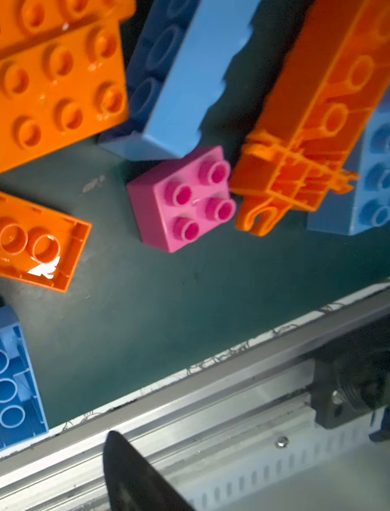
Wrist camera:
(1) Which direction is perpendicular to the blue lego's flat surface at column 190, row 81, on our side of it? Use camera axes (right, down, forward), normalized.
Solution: [0.67, 0.29, -0.68]
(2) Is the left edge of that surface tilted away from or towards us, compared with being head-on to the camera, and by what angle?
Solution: 41 deg towards
